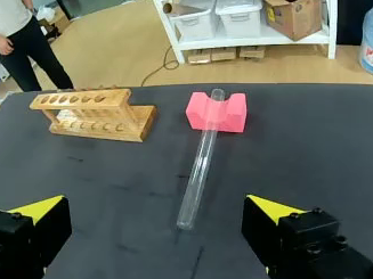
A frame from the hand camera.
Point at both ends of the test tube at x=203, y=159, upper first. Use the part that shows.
x=219, y=88 and x=184, y=229
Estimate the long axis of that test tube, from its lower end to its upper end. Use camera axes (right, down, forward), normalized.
[0.24, -0.90, 0.35]
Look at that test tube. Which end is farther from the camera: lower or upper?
upper
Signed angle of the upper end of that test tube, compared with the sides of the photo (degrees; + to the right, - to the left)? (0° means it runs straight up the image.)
14
